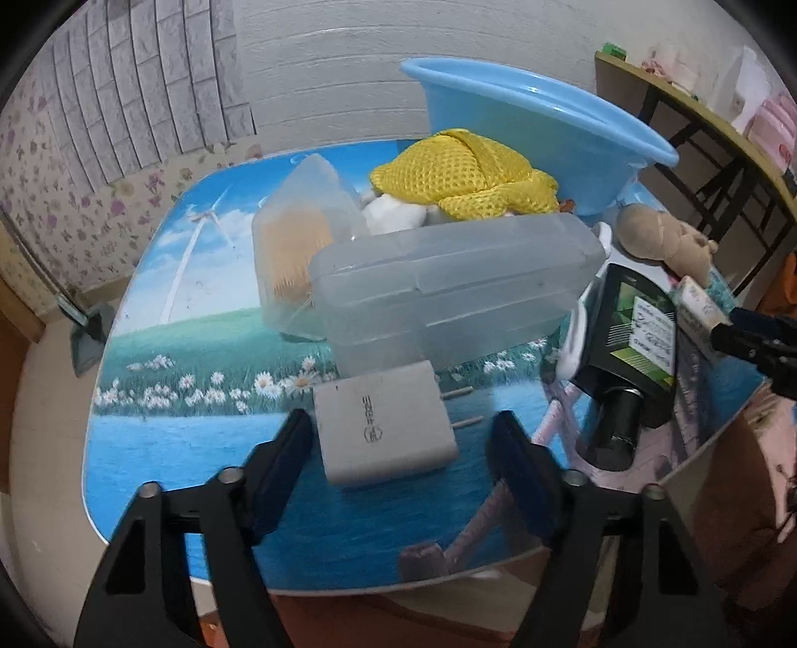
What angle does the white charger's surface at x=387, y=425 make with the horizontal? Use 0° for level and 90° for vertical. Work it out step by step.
Normal (right, down, forward): x=-0.02, y=-0.57, z=-0.82
Up: x=0.00, y=-0.57, z=-0.82
Result: 2 deg
